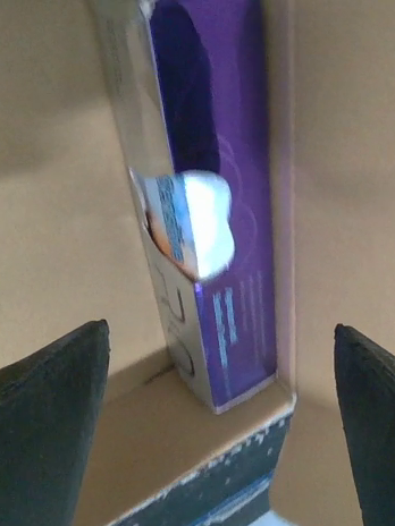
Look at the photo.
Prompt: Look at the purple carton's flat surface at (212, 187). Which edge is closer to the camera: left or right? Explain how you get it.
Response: Normal (right, down, forward): x=0.48, y=0.47, z=-0.74
Result: The left edge

